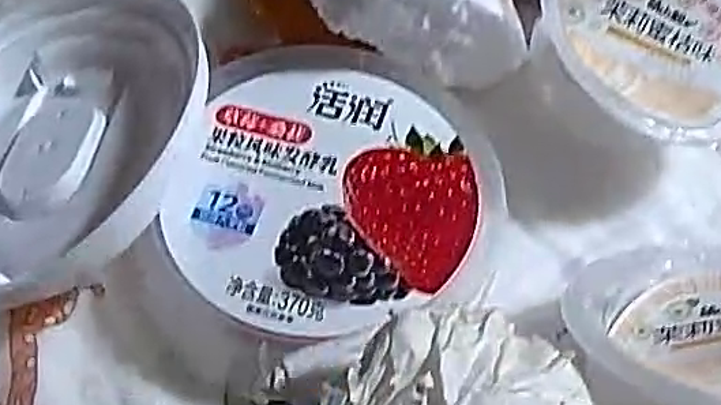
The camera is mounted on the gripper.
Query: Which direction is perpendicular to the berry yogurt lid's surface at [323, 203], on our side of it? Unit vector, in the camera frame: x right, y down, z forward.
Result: [0.04, -0.55, -0.83]
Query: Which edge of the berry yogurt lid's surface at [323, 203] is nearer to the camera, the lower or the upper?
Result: lower
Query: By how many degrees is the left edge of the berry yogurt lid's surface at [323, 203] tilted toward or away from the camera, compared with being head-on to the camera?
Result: 0°
